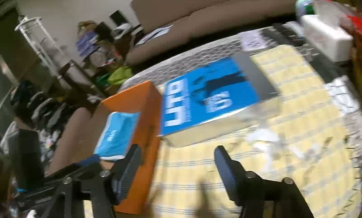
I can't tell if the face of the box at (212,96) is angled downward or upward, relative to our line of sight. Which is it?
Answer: up
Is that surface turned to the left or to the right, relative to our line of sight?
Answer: left
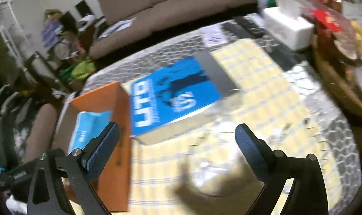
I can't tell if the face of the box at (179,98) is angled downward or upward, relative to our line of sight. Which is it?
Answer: up
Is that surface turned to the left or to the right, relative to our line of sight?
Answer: left
